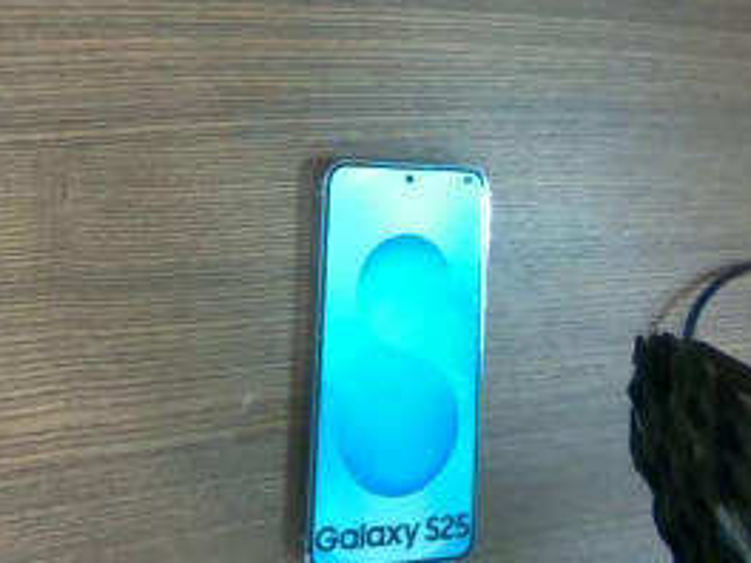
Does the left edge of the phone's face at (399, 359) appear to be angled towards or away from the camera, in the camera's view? towards the camera
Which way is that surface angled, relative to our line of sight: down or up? down
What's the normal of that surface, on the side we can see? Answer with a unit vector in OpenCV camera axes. (0.48, 0.14, -0.87)
